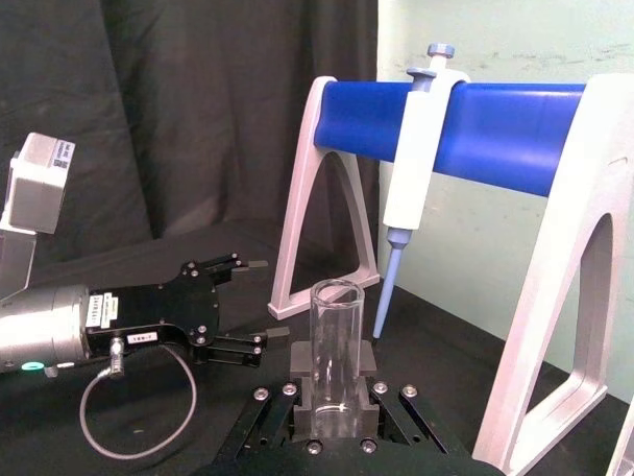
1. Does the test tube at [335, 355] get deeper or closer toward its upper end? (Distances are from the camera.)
closer
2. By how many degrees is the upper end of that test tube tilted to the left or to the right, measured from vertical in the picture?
1 degree right
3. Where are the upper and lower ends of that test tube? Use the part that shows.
[337, 279] and [333, 439]
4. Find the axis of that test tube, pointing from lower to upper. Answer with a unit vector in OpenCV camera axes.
[0.02, -0.99, -0.17]
